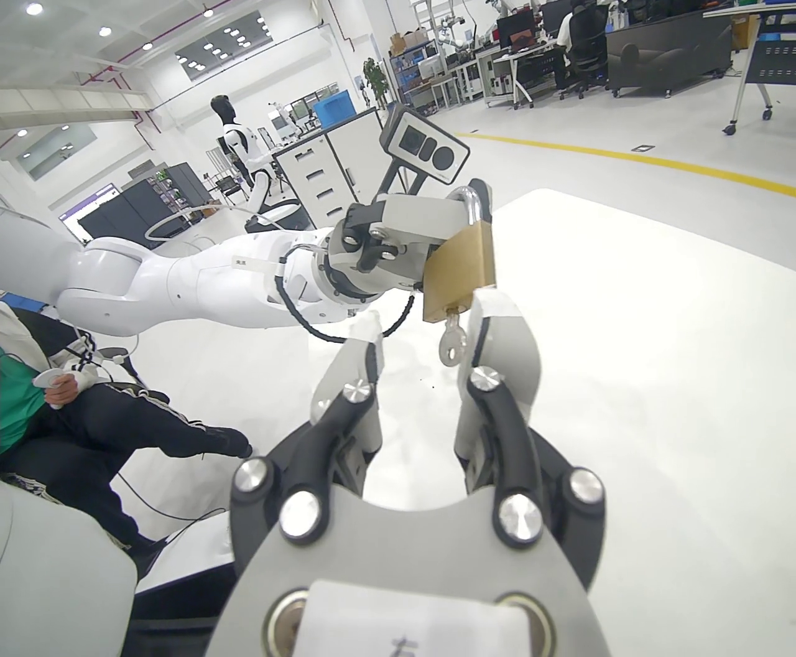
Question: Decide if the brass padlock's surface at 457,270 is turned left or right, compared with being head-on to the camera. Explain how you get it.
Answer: Normal (right, down, forward): [-0.87, -0.15, -0.47]
Result: Left.

